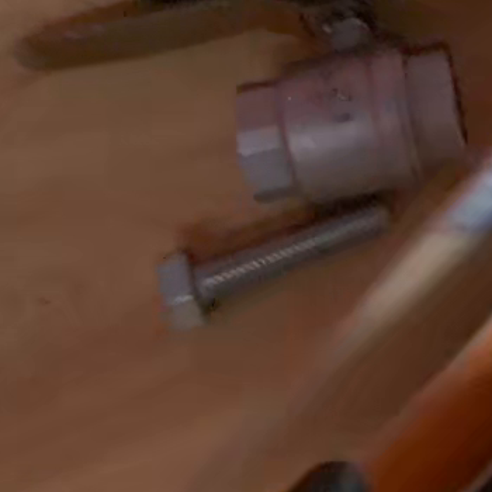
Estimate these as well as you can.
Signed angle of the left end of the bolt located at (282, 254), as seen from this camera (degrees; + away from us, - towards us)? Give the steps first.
Ends: left (163, 303); right (390, 210)
Axis, right to left (right, down, forward): (-0.94, 0.33, 0.08)
Result: 3
